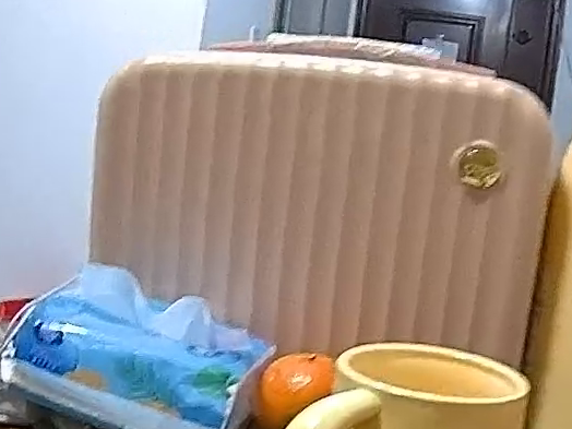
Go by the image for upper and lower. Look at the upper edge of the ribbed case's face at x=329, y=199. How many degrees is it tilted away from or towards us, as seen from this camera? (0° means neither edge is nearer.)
Towards by 2°
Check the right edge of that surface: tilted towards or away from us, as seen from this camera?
Towards
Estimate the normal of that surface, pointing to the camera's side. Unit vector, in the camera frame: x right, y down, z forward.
[-0.22, 0.06, -0.97]
